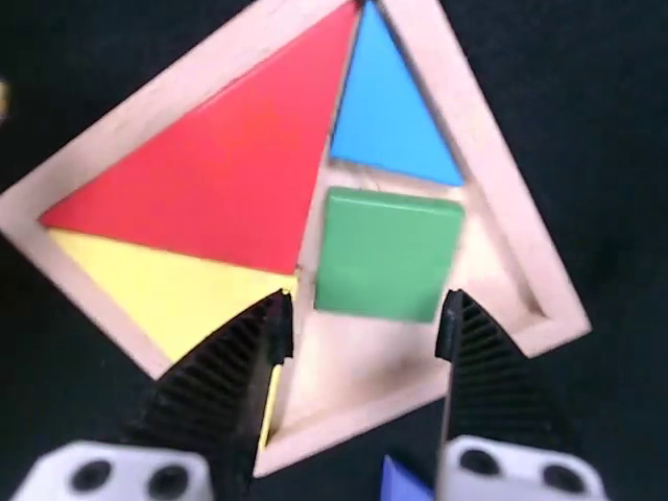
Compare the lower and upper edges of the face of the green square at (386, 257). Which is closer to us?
the upper edge
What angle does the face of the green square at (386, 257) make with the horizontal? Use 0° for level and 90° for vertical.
2°
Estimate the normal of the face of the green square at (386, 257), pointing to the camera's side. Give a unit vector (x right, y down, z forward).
x=0.01, y=0.44, z=-0.90
